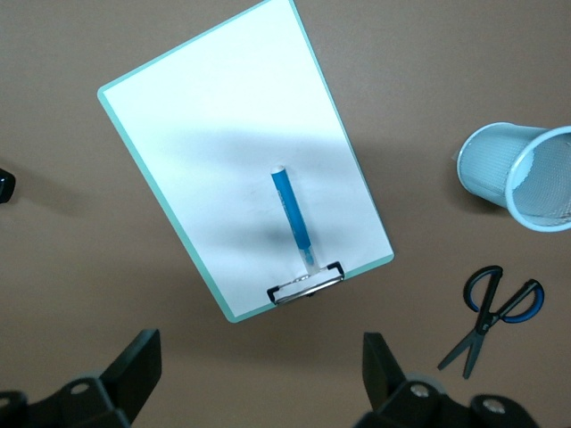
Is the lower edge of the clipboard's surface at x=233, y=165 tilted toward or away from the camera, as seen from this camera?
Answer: Away.
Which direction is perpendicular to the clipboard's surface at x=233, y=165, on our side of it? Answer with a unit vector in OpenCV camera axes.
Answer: (-0.02, 0.28, -0.96)
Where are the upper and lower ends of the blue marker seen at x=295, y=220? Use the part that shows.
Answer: x=277, y=166 and x=314, y=273
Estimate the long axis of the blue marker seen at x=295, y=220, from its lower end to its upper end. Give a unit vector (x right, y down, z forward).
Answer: (-0.32, -0.90, -0.30)
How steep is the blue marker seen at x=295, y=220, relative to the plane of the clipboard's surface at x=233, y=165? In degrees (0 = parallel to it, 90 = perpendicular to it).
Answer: 3°.
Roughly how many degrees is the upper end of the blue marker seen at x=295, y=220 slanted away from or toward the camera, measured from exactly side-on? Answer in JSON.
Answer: {"direction": "toward", "degrees": 20}
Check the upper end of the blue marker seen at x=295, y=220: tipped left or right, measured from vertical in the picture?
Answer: Left.
